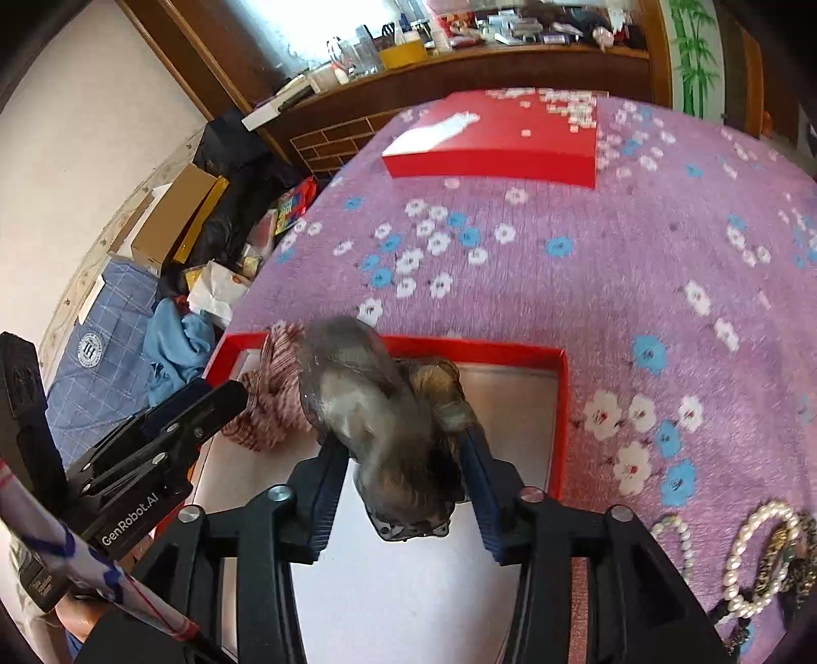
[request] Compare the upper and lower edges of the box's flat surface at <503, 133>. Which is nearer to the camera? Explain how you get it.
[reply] Normal (right, down, forward): [-0.35, -0.51, -0.79]
Result: The lower edge.
